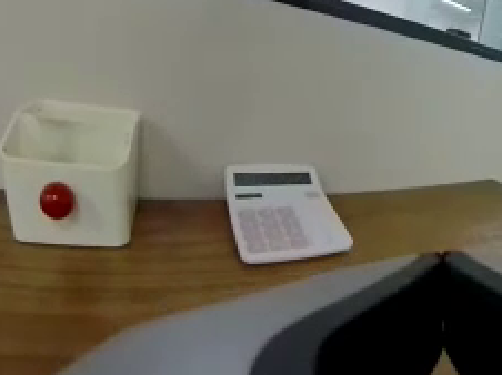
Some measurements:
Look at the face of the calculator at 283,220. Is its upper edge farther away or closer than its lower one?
Farther away
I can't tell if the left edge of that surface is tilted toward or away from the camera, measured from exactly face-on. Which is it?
Toward the camera
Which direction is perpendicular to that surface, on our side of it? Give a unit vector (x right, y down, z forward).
x=0.09, y=-0.80, z=-0.60
